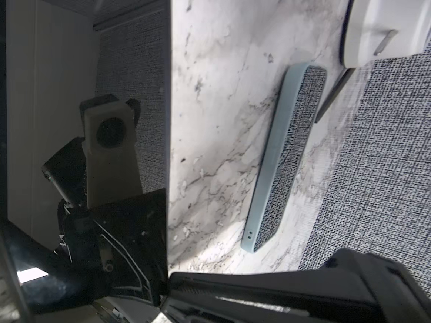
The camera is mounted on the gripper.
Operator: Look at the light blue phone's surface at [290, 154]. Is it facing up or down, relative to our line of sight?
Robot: Down
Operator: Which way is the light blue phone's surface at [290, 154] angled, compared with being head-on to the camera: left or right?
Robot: Right
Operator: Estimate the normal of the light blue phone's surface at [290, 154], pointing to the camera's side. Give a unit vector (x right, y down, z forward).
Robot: x=0.88, y=0.22, z=-0.43
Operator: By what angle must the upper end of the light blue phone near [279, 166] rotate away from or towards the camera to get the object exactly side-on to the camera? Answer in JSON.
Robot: {"turn": "away", "degrees": 10}
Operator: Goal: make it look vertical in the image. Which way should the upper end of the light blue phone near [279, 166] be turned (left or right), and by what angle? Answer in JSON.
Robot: {"turn": "left", "degrees": 17}
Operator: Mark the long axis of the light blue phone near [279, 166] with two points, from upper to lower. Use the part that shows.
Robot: [311, 62] and [253, 254]
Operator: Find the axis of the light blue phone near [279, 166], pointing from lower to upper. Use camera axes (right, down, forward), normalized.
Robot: x=0.16, y=-0.97, z=-0.18
